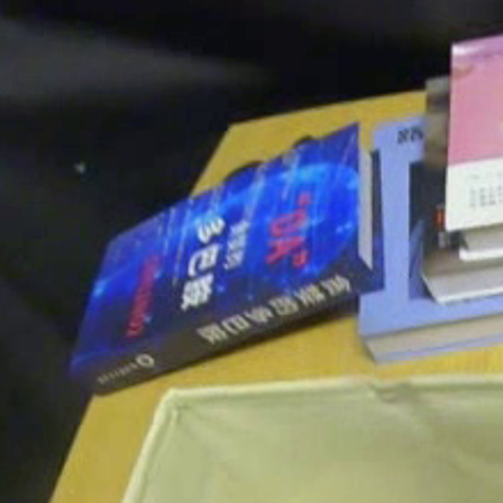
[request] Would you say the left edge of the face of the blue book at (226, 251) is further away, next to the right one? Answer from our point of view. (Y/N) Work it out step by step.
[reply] Normal (right, down, forward): [-0.58, -0.61, -0.54]
Result: Y
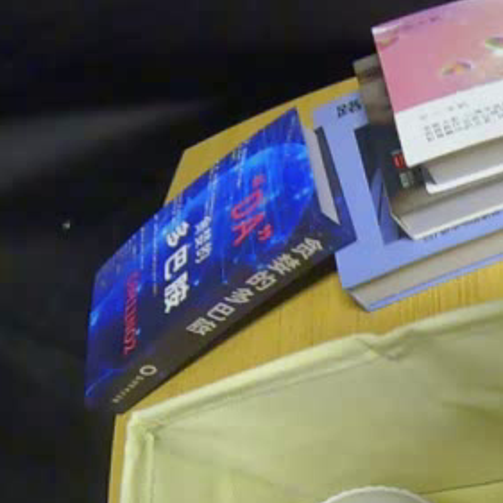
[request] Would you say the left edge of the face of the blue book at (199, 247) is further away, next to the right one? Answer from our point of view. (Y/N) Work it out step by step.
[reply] Normal (right, down, forward): [-0.71, -0.46, -0.54]
Result: Y
